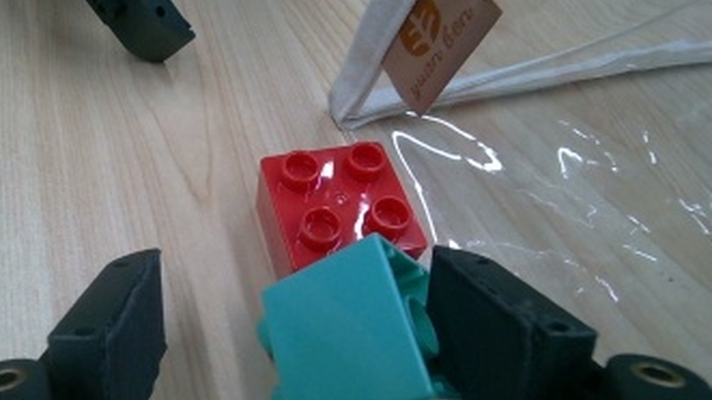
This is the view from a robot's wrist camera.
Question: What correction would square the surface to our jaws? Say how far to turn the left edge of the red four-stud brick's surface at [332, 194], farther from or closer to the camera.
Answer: 0°.

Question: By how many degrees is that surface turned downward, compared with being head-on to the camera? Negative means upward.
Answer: -35

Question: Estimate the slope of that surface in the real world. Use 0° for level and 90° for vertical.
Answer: 3°.

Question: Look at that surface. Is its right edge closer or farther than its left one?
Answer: Farther.

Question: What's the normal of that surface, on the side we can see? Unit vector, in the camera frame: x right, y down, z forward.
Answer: (0.18, -0.55, -0.81)

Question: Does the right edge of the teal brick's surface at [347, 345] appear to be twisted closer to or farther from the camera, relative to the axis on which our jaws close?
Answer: Closer.

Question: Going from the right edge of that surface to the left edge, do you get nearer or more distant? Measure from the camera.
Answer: More distant.

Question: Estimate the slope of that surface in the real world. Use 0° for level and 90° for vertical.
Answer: 44°.

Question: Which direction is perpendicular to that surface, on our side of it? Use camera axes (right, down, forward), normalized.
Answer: (-0.47, -0.29, -0.83)

